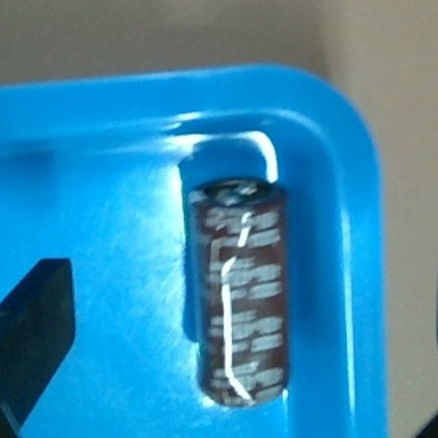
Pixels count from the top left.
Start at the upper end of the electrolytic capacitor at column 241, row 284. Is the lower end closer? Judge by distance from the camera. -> no
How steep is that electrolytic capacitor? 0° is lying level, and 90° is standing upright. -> 4°
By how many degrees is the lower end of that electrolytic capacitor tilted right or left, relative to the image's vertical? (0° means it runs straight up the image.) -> 0°
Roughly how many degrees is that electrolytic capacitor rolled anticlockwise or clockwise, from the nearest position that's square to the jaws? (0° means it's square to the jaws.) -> clockwise by 2°
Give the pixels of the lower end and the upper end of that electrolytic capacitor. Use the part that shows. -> column 241, row 407 and column 240, row 175
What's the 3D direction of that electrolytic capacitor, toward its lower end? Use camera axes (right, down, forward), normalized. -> x=0.02, y=0.91, z=0.42
